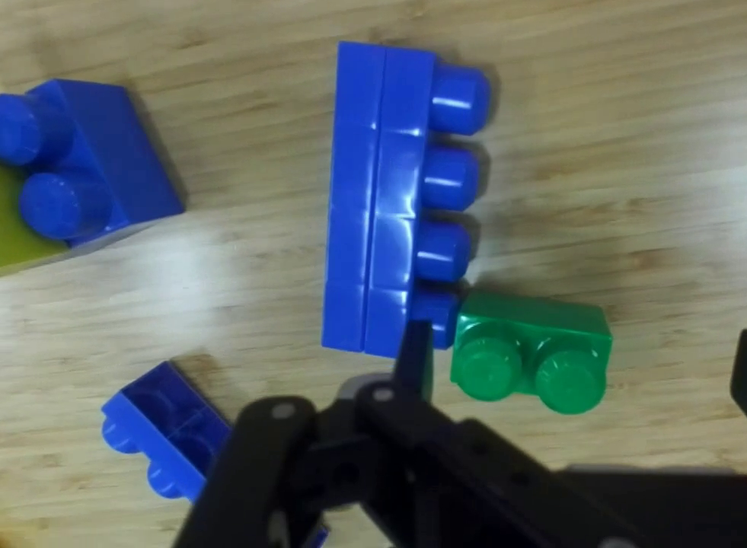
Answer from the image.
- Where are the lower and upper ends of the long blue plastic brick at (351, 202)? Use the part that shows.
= (342, 350) and (361, 43)
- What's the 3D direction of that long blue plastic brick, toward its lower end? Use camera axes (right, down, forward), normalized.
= x=-0.07, y=0.96, z=0.27
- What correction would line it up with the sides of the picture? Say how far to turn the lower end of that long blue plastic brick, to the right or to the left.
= turn it 4° right
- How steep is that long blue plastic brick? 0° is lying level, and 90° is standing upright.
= 1°
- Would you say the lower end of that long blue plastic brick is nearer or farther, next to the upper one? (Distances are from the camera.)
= farther
